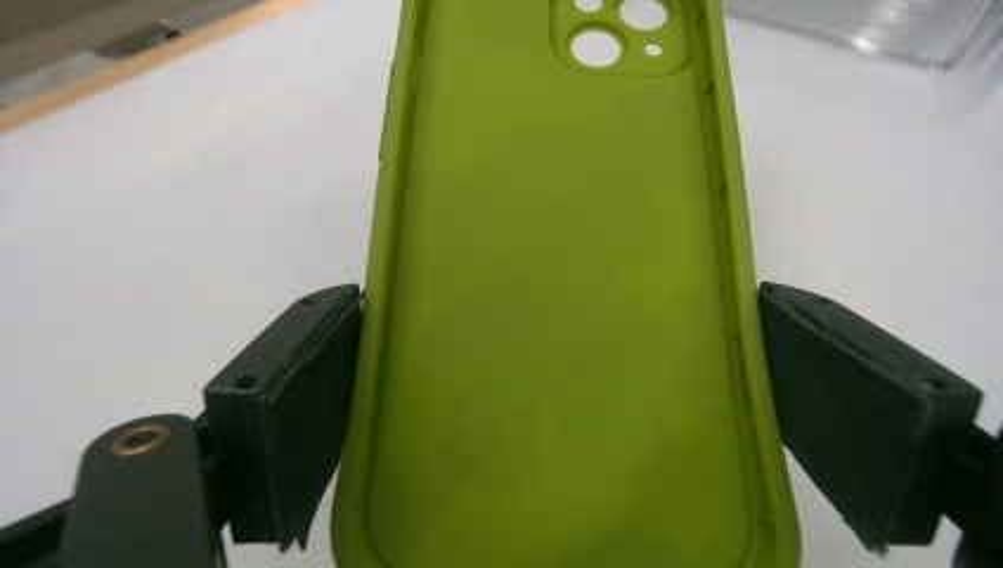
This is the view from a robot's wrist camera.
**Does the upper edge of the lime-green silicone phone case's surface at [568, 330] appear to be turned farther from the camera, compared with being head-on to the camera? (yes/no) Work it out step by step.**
Normal (right, down, forward): x=-0.02, y=-0.35, z=-0.94
Result: yes

